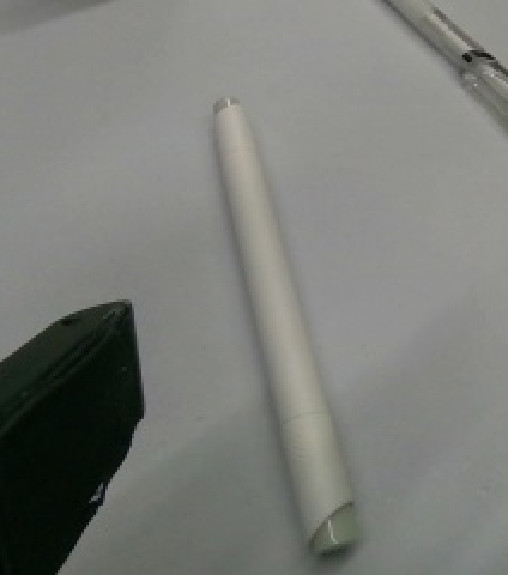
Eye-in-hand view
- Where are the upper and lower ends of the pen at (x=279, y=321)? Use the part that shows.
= (x=223, y=98) and (x=338, y=550)
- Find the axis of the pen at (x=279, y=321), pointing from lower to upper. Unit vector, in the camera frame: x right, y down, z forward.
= [-0.20, -0.86, 0.48]
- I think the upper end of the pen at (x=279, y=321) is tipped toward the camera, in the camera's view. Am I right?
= no
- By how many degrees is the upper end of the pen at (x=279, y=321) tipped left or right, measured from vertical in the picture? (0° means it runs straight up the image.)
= 14 degrees left
